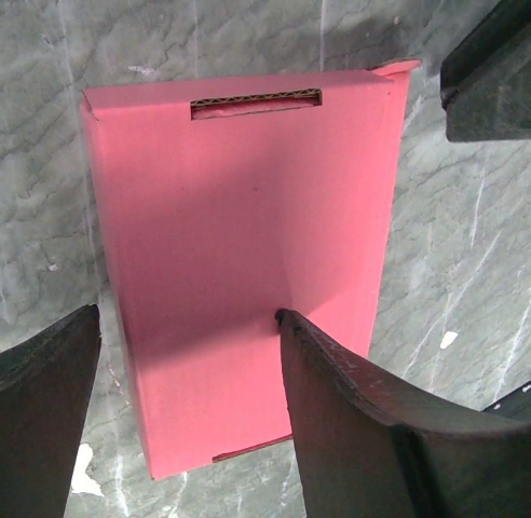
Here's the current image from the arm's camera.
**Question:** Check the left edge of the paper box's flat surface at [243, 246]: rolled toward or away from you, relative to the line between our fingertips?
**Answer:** Toward me.

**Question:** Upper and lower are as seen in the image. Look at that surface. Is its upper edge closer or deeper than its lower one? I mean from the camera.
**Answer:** Closer.

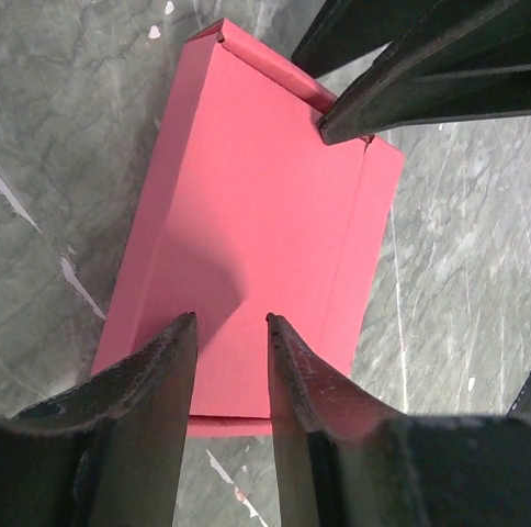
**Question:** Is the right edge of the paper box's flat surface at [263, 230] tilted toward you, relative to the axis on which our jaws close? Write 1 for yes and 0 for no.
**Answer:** 0

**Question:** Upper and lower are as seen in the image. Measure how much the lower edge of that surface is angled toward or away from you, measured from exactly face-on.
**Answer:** 4 deg away from me.

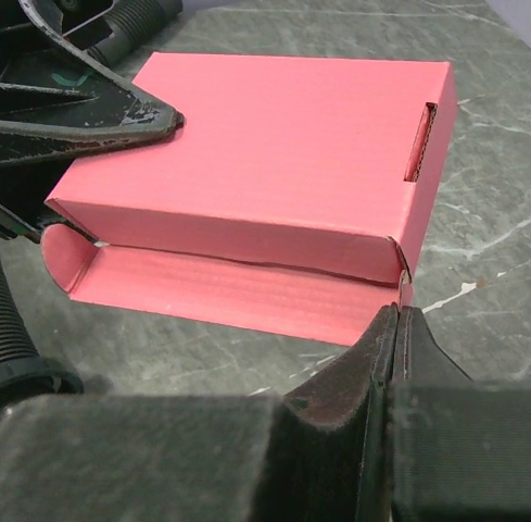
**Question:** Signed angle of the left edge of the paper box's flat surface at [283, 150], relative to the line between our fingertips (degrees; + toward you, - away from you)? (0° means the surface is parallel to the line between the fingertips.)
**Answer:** -7

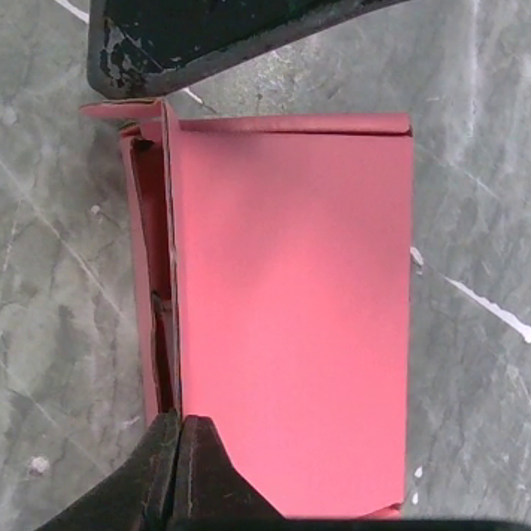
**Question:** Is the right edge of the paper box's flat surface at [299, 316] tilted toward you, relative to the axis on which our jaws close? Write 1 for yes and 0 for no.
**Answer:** 0

